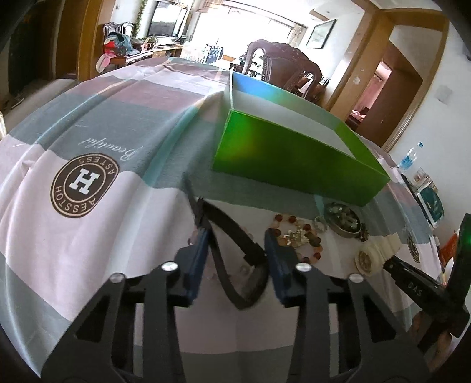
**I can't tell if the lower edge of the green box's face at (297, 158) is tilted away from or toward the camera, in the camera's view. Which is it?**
away

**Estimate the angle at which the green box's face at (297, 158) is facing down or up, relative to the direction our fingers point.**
32° down

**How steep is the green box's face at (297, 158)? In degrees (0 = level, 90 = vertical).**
90°

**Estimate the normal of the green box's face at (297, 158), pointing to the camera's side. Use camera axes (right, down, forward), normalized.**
[0.02, 0.75, -0.66]

